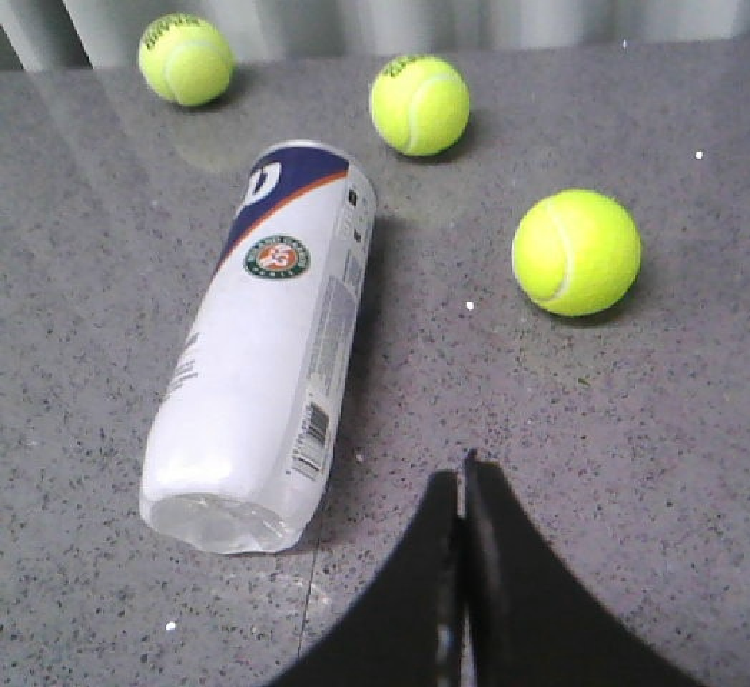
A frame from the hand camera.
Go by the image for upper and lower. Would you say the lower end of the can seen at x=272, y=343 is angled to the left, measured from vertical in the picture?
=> Yes.
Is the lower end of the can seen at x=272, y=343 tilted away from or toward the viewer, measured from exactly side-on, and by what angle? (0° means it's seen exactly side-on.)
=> 39 deg toward.
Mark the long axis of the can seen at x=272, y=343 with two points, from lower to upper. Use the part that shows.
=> x=210, y=551 and x=330, y=146
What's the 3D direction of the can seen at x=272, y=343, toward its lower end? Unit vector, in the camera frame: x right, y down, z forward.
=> (-0.14, 0.78, -0.61)
